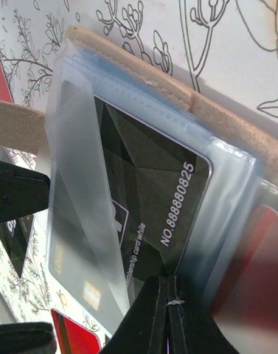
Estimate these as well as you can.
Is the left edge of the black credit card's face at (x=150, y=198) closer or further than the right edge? further
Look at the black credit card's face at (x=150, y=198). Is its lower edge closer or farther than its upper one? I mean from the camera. farther
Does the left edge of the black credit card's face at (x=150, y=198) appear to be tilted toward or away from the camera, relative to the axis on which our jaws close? away
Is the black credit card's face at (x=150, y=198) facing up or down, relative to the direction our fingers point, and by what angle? 5° up
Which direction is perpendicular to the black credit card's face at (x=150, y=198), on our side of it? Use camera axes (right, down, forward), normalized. [-0.65, 0.29, -0.70]
